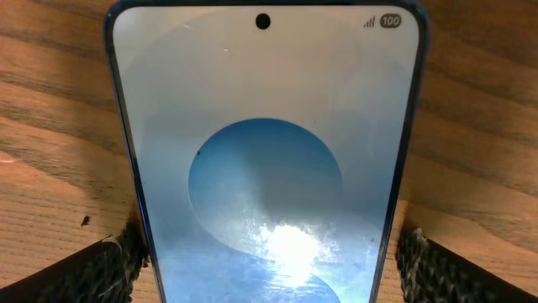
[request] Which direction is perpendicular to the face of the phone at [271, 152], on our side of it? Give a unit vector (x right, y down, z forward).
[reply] x=-0.01, y=0.37, z=-0.93
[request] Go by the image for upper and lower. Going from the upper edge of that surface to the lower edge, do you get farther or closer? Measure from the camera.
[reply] farther
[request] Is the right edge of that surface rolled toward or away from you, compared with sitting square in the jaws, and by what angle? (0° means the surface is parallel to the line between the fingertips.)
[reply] 0°
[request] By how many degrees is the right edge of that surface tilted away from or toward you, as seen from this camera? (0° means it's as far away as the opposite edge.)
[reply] 0°
